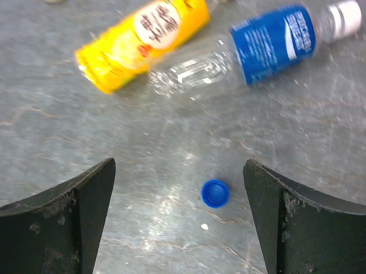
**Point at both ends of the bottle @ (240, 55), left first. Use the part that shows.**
(151, 89) and (360, 10)

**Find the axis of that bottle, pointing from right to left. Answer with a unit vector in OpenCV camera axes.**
x=-0.92, y=0.28, z=0.27

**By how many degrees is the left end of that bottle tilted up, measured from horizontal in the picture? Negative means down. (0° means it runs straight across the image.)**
-21

